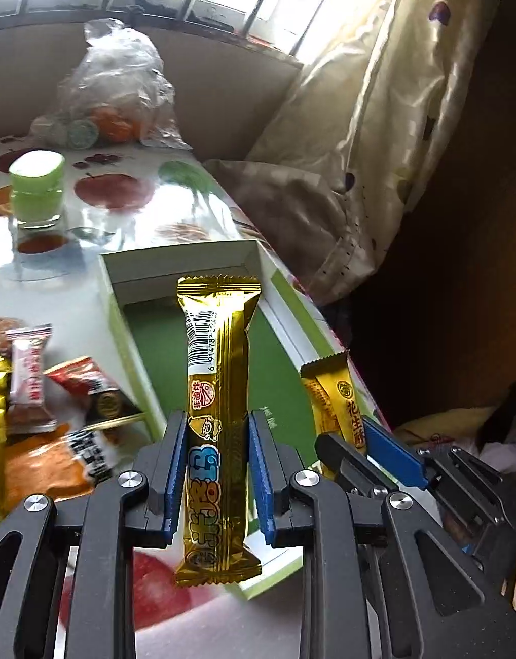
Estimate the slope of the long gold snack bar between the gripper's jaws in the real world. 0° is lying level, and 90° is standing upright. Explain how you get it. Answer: Ends: upper (220, 274); lower (213, 587)
Axis, lower to upper (right, down, forward): [-0.02, -0.95, 0.31]
Up: [0.41, -0.56, -0.72]
Result: 18°
